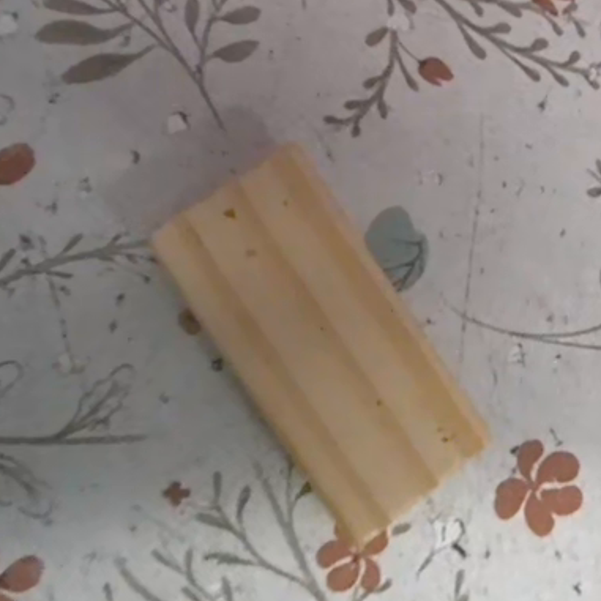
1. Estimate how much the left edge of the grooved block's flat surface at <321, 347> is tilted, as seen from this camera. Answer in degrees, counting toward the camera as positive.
5
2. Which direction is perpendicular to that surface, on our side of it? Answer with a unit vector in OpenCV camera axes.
x=0.07, y=-0.11, z=-0.99
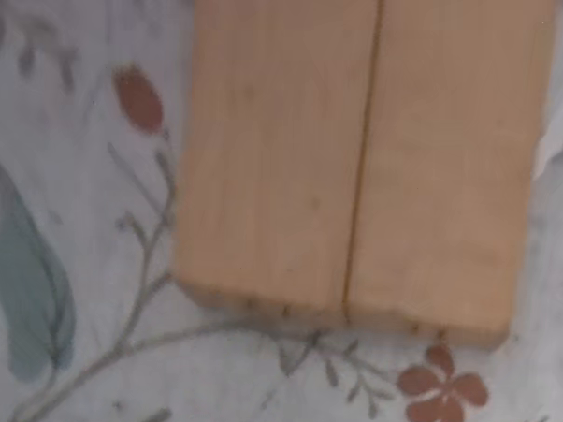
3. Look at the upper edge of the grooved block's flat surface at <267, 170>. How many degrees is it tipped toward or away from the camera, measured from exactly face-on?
away by 22°
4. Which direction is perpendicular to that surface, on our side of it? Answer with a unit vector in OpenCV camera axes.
x=-0.13, y=-0.33, z=-0.94
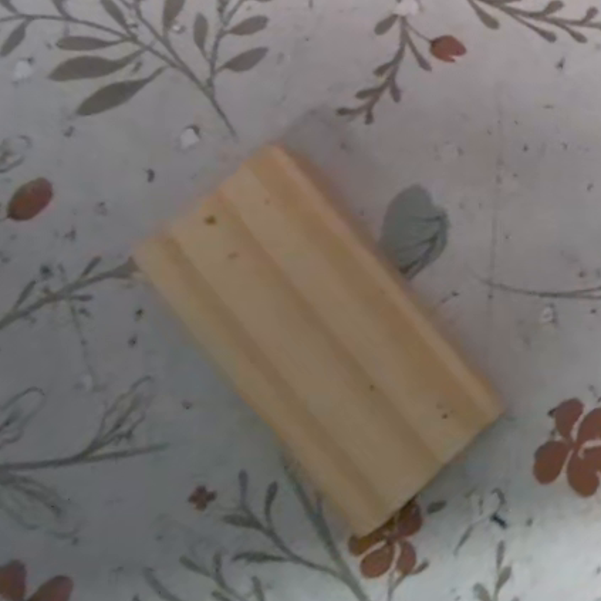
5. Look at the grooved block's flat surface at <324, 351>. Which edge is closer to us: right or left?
right
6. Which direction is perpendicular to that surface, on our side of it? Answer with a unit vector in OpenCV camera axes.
x=-0.31, y=-0.07, z=-0.95
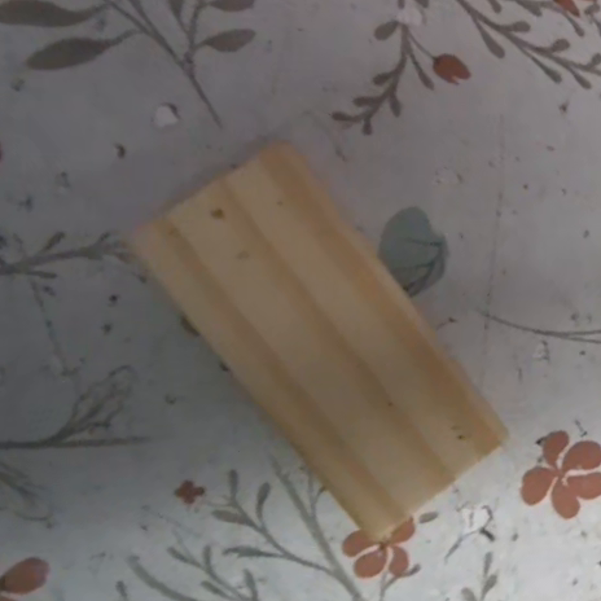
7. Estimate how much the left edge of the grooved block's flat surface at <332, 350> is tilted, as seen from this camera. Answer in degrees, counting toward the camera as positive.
-3
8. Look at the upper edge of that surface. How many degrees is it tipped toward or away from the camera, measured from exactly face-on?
away by 1°
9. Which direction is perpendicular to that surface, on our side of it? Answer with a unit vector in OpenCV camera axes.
x=-0.07, y=-0.07, z=-0.99
